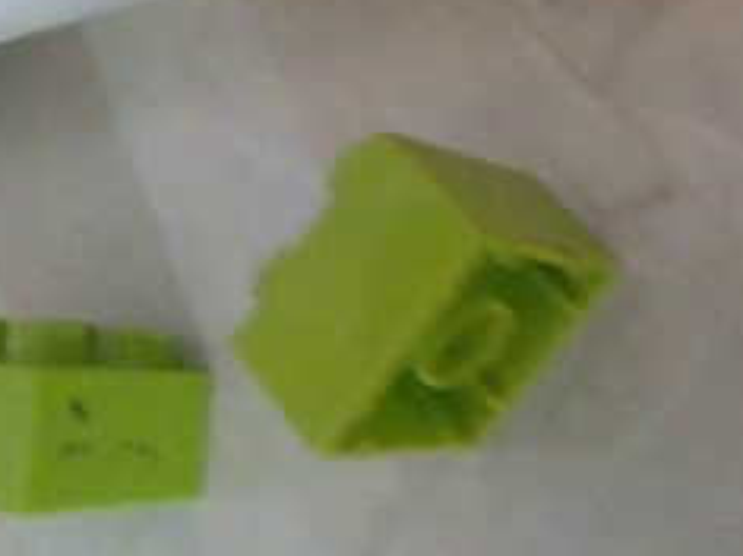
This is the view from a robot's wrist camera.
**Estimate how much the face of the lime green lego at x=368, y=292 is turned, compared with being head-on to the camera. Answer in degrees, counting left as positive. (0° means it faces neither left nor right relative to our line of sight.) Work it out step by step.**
Normal (right, down, forward): (-0.60, -0.09, -0.80)
Result: 37

